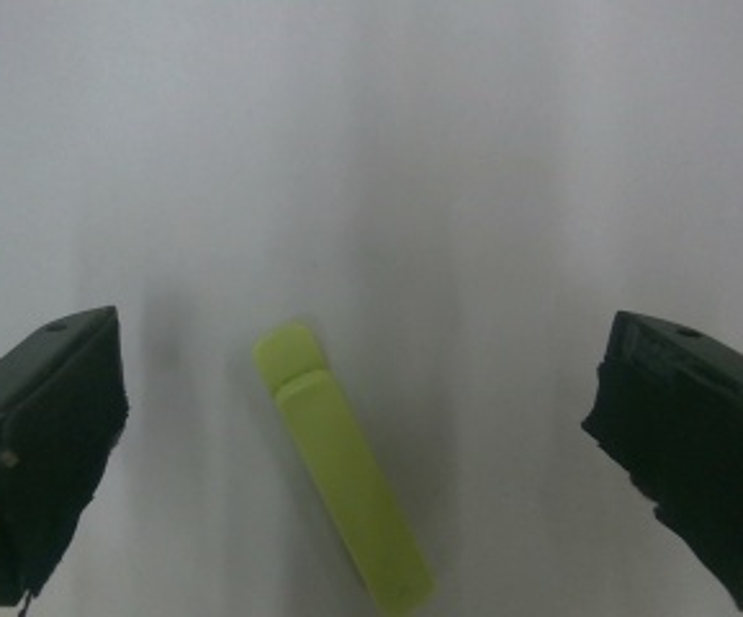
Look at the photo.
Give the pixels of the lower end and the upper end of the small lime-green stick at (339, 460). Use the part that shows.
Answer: (411, 612) and (276, 327)
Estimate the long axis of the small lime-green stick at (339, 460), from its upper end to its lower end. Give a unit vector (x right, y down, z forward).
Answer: x=0.41, y=0.90, z=0.11
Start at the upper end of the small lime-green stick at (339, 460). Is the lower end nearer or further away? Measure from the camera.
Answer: further away
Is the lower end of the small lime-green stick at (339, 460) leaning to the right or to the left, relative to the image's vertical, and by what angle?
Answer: right by 25 degrees
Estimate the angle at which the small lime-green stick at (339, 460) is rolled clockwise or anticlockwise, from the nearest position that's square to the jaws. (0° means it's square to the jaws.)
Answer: anticlockwise by 26 degrees
